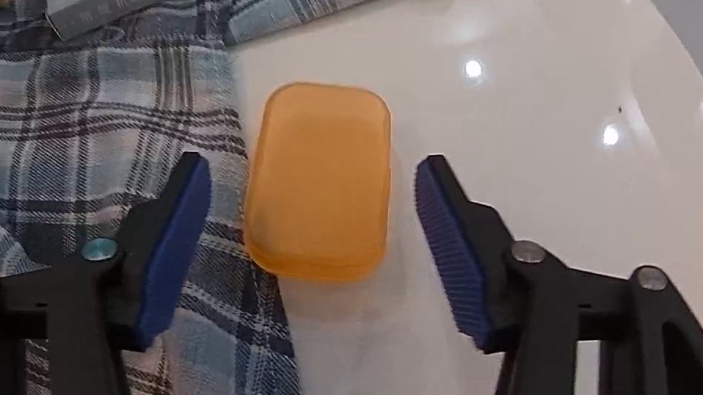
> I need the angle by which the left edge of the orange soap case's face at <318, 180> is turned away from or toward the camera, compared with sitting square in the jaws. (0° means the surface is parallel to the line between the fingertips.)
4 degrees away from the camera
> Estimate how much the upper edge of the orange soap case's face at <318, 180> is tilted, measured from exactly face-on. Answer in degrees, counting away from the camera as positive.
22
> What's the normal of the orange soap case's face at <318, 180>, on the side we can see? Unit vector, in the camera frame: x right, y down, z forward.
x=0.03, y=-0.34, z=-0.94
